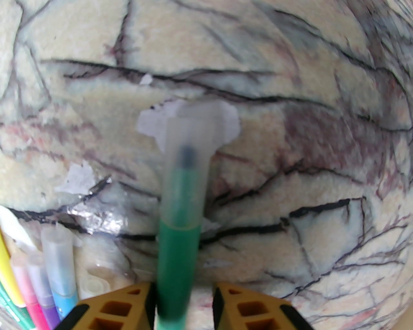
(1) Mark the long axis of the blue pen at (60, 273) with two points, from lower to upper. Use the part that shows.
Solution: (69, 319) and (56, 225)
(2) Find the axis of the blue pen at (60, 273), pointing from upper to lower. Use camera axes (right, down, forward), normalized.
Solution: [-0.19, 0.98, 0.08]
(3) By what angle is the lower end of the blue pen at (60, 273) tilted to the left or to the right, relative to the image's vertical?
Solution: 8° right
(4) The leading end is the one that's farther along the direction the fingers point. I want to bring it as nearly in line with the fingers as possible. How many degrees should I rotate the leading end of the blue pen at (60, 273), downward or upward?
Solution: turn it 69° down
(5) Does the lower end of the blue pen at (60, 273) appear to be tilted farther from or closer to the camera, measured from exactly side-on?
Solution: farther
